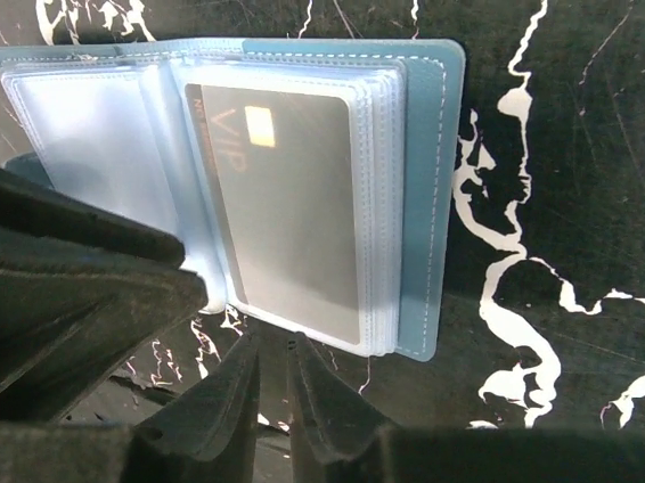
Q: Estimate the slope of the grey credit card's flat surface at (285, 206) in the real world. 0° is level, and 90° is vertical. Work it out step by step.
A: Normal (right, down, forward): [-0.46, 0.53, -0.71]
Up: [-0.41, 0.55, -0.72]
Result: 3°
